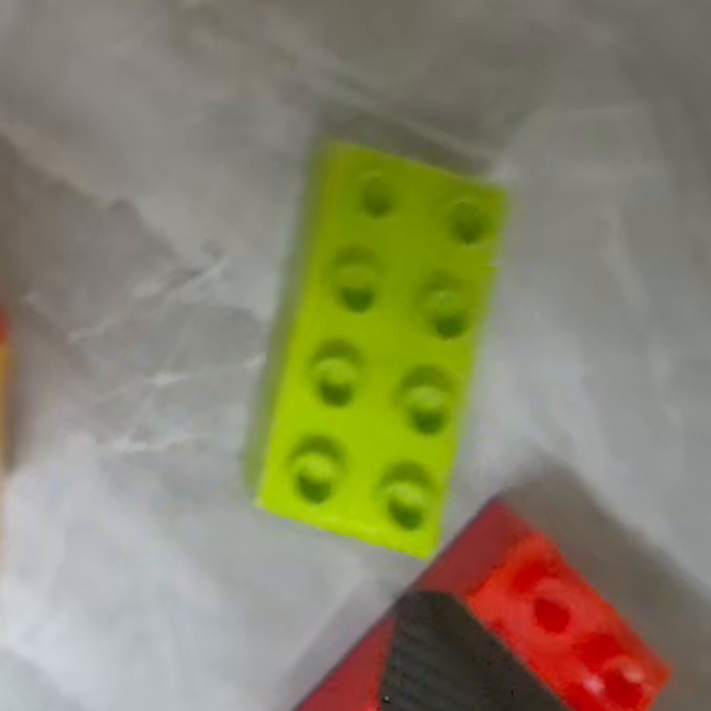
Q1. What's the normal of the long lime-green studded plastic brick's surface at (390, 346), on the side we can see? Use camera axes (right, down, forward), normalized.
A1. [0.24, 0.16, -0.96]

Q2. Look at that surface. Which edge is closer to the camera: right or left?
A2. Left

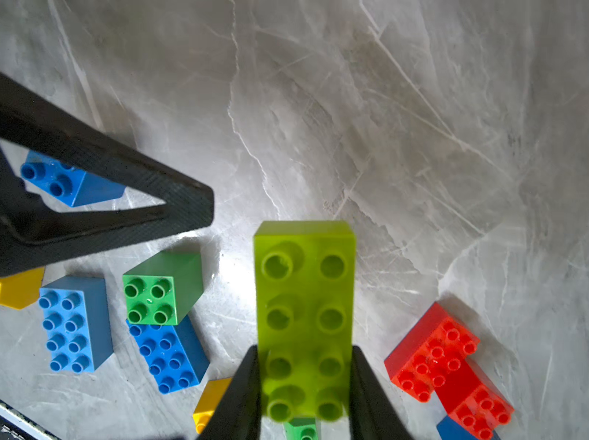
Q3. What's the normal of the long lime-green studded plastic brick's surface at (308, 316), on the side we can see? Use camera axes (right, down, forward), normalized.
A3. [-0.04, 0.20, -0.98]

